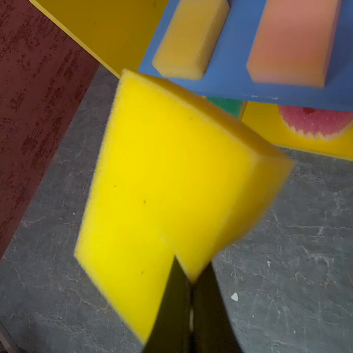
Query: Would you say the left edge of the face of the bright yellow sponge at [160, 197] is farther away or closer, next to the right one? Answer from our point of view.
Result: Farther away.
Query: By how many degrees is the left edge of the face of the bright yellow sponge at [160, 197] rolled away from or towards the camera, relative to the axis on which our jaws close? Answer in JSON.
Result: {"direction": "away", "degrees": 40}
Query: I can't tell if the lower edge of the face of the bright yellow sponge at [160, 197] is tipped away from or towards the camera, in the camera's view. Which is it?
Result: Away.
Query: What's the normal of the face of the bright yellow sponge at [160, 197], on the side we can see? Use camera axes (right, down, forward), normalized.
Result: x=-0.67, y=0.13, z=-0.73
